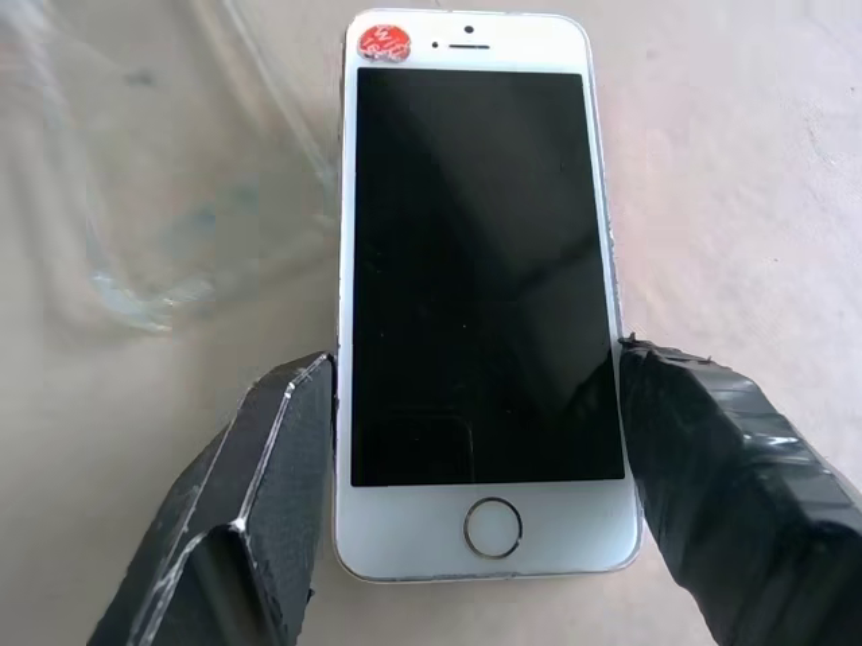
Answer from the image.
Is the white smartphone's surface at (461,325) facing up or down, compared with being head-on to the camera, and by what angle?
15 deg up

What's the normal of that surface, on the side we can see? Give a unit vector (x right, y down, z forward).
(0.06, -0.25, -0.96)

